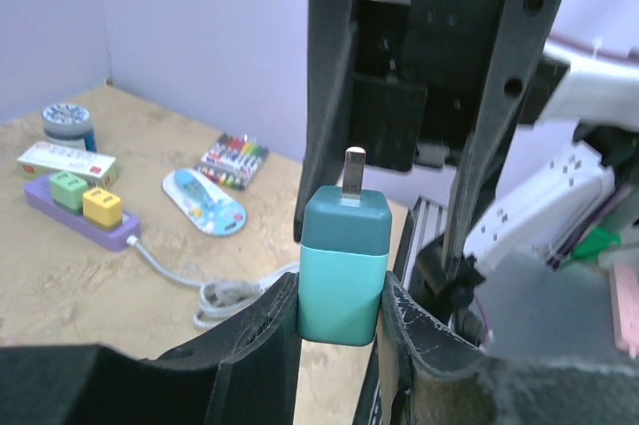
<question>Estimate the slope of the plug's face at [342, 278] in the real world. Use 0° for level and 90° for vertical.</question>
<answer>64 degrees</answer>
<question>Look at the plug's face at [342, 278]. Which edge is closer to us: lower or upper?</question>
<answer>the upper edge</answer>
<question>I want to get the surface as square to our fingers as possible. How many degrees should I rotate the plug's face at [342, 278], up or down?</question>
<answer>turn it 34 degrees down</answer>
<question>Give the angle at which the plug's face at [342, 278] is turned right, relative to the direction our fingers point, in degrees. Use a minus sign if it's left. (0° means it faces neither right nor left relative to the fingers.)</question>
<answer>2</answer>
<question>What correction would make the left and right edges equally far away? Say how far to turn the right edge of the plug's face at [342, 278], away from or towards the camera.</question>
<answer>turn it 1 degree away from the camera</answer>
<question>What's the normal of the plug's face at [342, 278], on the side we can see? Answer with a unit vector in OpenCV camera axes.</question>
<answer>(-0.07, 0.23, -0.97)</answer>
